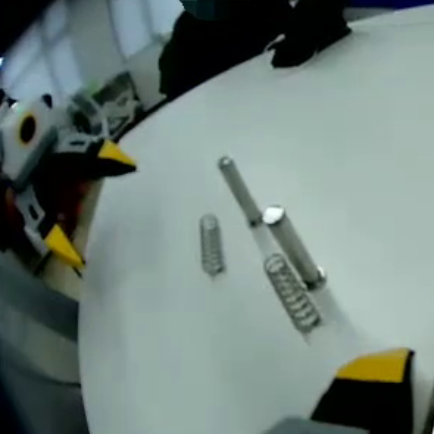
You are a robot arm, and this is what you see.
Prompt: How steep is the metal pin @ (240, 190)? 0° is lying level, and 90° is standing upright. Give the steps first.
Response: Ends: upper (222, 157); lower (258, 223)
Axis, lower to upper (right, down, forward): x=-0.51, y=-0.69, z=-0.52
Up: x=-0.51, y=-0.68, z=-0.53
Result: 89°

